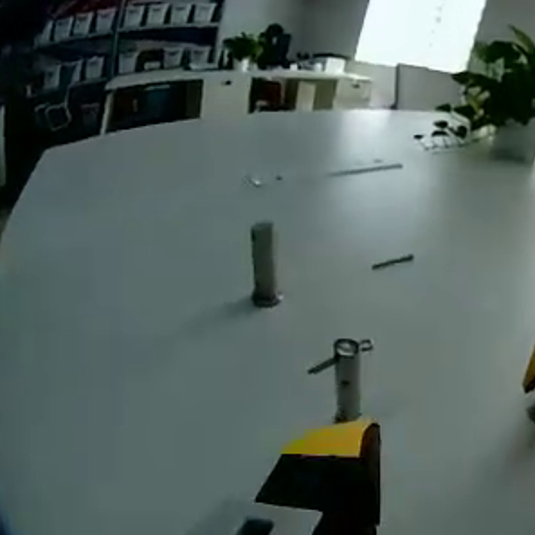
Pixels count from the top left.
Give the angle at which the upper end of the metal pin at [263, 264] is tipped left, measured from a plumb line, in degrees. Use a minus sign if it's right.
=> 0
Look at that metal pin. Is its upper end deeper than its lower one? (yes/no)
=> no
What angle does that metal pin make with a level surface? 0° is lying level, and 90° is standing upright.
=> 89 deg
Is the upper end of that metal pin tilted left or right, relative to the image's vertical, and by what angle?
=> left by 3 deg
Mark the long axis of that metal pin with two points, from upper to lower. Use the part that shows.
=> [262, 222] and [267, 307]
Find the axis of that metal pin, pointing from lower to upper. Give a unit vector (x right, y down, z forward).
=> (-0.05, -0.87, -0.50)
